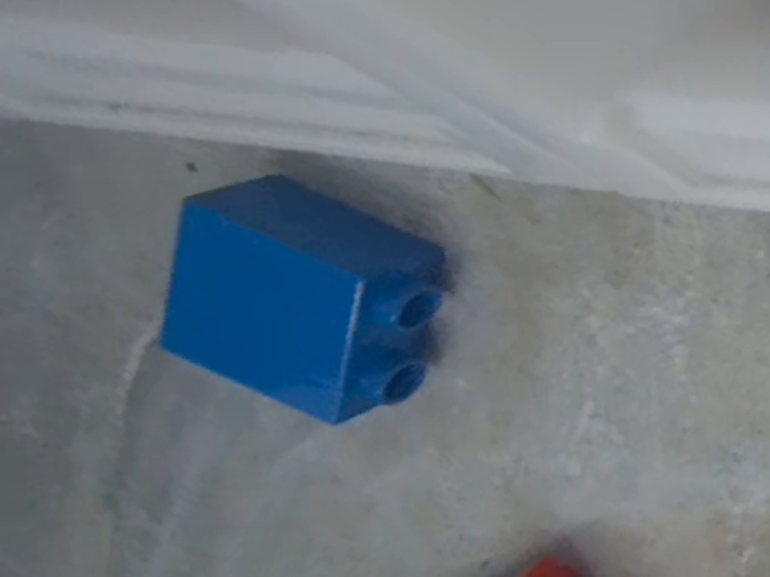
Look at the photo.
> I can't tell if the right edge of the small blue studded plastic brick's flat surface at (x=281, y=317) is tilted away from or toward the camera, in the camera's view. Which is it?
Toward
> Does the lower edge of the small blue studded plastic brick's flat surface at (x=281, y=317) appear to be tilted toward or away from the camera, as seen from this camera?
Away
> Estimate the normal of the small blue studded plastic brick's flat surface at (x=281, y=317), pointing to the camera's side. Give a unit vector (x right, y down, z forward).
(-0.74, 0.30, -0.61)
